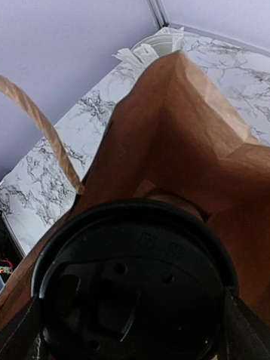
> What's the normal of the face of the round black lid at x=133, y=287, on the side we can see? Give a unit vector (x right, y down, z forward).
x=-0.03, y=-0.20, z=-0.98
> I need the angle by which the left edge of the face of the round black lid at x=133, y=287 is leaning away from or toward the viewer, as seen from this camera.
2° away from the viewer.
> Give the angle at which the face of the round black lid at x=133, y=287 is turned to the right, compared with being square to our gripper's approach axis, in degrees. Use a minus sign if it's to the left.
-3
